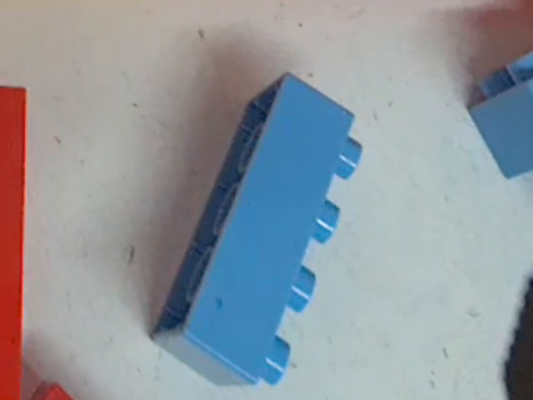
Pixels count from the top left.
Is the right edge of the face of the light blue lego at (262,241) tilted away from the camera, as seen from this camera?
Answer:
yes
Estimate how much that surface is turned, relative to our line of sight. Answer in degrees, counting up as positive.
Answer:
7
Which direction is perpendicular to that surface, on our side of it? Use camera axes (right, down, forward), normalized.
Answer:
x=0.31, y=-0.15, z=-0.94
